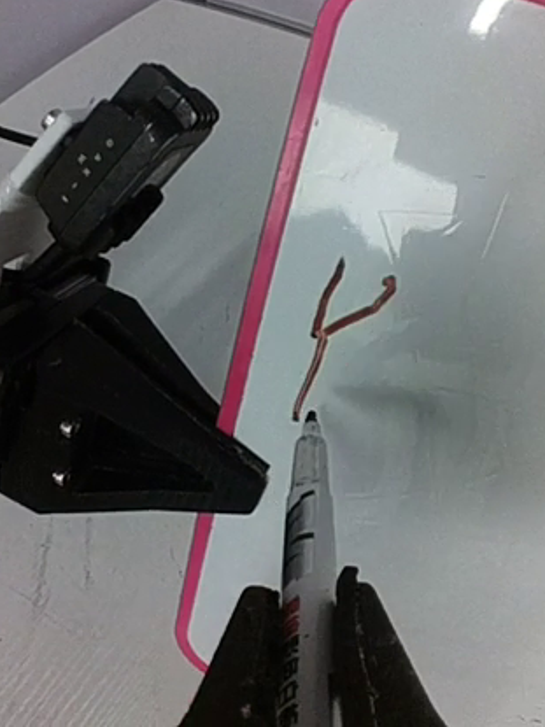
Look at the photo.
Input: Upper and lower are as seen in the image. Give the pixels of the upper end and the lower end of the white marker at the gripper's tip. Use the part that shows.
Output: column 311, row 412 and column 305, row 726
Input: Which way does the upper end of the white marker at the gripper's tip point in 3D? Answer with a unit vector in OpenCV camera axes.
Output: x=0.07, y=-0.32, z=0.94
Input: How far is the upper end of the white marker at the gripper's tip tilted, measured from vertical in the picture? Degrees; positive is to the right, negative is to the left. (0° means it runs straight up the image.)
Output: 1
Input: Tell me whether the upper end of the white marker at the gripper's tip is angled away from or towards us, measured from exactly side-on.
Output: away from us
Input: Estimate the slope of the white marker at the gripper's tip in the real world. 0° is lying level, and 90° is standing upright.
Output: 41 deg
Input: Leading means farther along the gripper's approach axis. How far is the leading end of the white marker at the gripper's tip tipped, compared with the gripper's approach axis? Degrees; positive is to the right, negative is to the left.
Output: 1
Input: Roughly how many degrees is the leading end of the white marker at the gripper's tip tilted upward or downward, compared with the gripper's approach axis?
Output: downward by 13 deg
